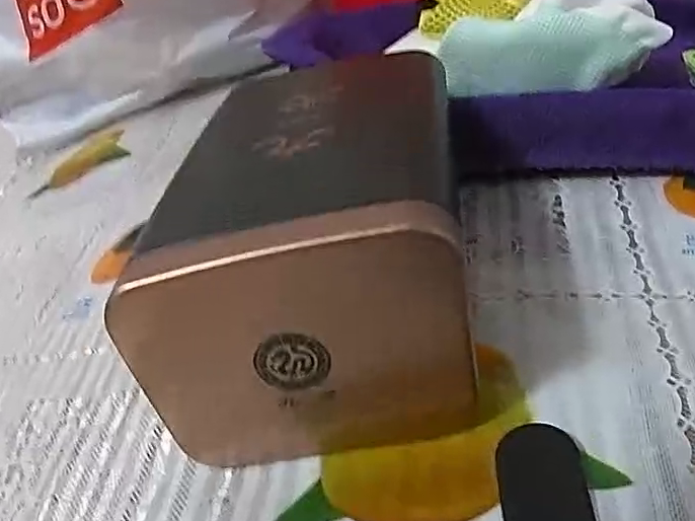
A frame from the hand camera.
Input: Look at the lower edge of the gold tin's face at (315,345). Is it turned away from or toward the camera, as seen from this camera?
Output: Away from the camera
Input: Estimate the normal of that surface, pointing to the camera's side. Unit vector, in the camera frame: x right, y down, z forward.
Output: (-0.06, 0.53, -0.85)
